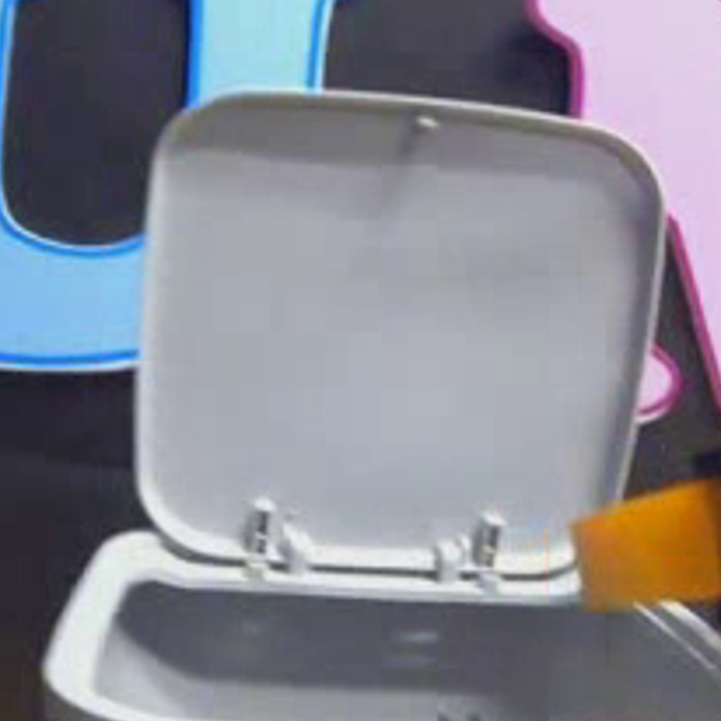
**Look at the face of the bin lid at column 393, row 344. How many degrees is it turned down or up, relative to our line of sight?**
8° down

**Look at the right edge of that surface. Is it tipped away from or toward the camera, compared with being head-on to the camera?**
away

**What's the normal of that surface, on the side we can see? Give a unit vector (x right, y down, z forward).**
x=0.12, y=0.16, z=-0.98

